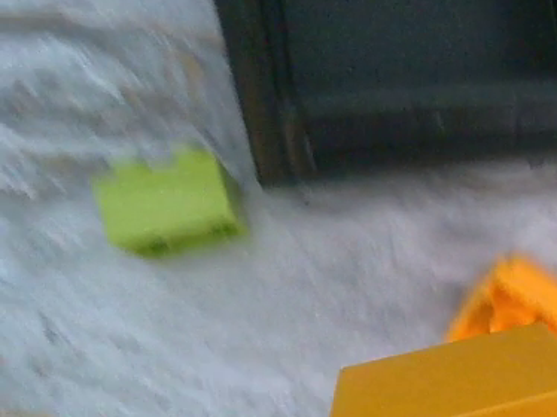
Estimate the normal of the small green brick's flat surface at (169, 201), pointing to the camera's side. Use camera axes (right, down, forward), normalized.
(-0.14, -0.20, -0.97)

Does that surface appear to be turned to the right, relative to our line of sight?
No.

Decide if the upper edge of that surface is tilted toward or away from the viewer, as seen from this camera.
Away from the viewer.

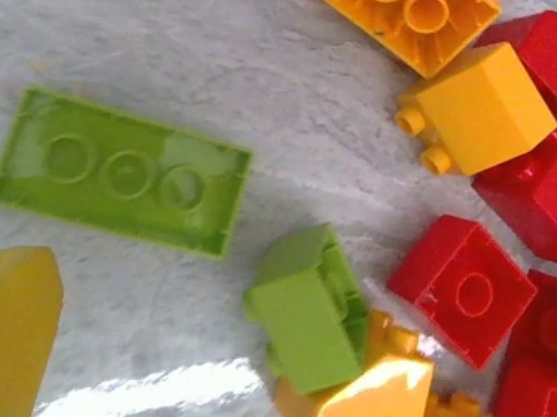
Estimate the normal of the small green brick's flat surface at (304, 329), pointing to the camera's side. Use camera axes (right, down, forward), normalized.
(-0.15, 0.33, -0.93)

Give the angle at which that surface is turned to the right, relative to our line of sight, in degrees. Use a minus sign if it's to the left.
-7

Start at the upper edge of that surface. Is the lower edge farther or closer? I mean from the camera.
Farther.

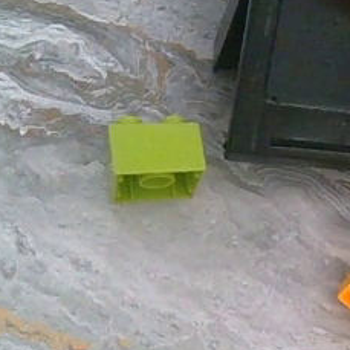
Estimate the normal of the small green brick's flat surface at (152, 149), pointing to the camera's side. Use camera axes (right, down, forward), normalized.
(0.11, -0.36, -0.93)

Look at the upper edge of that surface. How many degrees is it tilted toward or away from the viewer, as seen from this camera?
23° away from the viewer.

